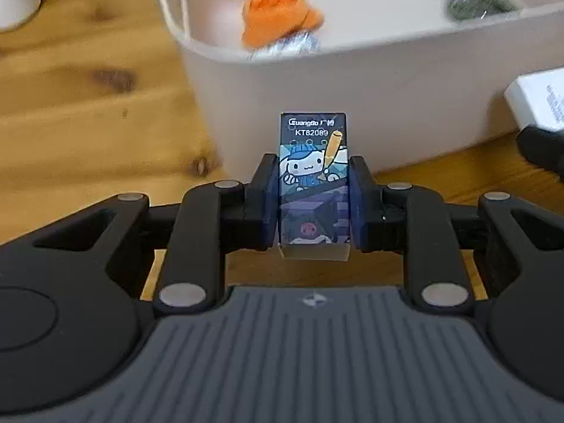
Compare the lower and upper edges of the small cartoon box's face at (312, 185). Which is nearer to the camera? the lower edge
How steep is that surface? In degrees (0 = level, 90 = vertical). 6°
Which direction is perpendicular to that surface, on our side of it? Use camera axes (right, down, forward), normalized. x=-0.11, y=-0.38, z=-0.92
